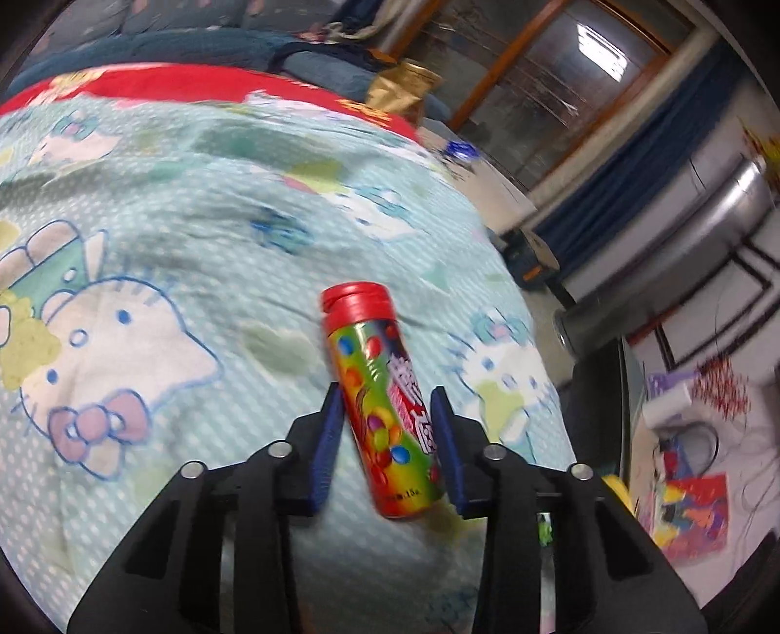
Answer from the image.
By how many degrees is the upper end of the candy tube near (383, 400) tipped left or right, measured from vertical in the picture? left by 16°
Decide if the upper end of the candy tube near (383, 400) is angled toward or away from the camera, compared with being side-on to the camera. away from the camera
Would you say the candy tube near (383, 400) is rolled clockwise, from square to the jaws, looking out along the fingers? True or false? false
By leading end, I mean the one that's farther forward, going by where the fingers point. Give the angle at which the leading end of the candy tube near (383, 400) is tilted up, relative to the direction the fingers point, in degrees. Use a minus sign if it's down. 51
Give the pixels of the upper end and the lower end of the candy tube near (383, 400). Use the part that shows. (351, 281) and (417, 516)
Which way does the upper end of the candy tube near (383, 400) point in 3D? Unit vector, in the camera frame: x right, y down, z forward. (-0.27, -0.88, 0.39)
